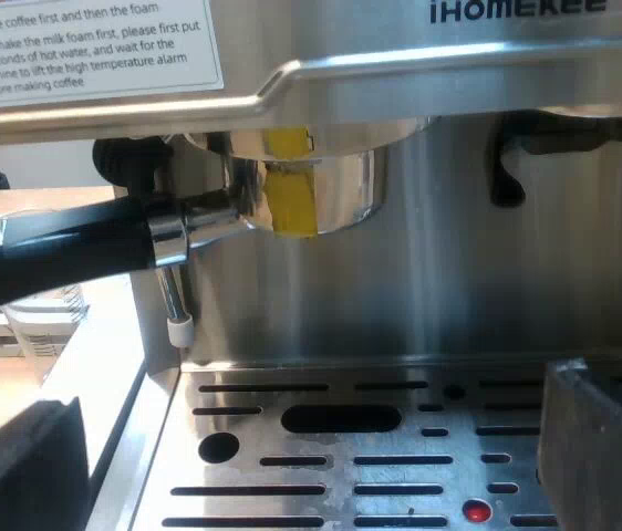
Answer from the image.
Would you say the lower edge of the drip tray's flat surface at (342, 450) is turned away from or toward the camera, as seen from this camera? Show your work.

Normal (right, down, forward): [-0.08, -0.85, -0.52]
Result: toward

